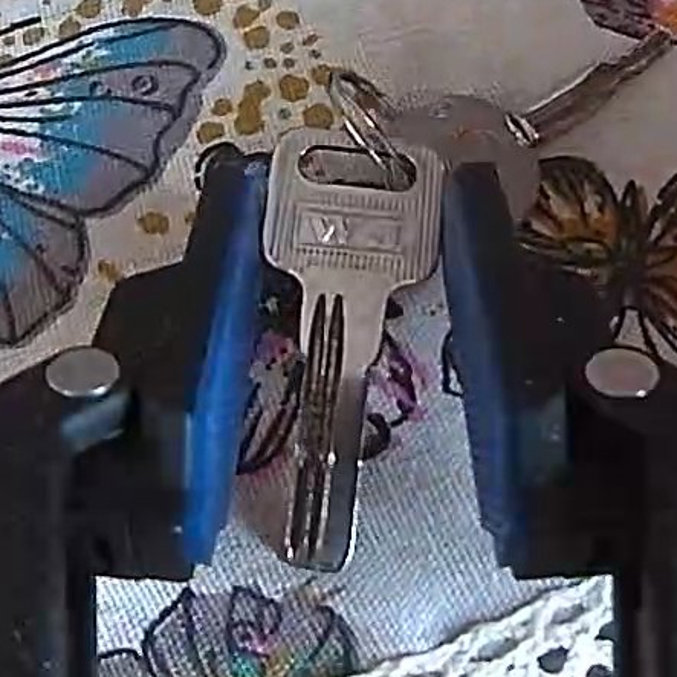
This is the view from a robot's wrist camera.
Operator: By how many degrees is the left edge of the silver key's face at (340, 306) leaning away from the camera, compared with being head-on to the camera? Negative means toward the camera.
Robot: -2
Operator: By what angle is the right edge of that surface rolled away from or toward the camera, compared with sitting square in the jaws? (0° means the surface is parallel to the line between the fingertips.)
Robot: 2 deg away
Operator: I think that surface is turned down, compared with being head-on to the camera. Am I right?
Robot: no
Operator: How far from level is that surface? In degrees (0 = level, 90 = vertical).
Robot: 6 deg
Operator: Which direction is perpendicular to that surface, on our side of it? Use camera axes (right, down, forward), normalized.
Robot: (0.03, -0.19, -0.98)
